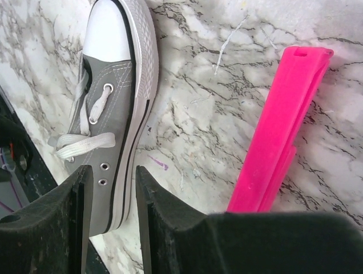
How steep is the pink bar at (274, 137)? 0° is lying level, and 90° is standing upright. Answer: 1 degree
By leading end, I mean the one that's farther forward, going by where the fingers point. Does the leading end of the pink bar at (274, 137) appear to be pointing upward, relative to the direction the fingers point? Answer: yes
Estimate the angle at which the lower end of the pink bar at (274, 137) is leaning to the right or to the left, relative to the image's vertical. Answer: left by 20 degrees
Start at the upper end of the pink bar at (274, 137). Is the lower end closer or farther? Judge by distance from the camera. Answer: farther
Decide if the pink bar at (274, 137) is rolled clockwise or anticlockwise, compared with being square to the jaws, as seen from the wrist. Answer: clockwise
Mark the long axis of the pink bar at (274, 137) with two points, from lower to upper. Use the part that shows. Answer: (244, 218) and (308, 46)
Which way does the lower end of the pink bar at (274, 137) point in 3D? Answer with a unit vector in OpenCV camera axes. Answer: (-0.21, 0.93, 0.30)
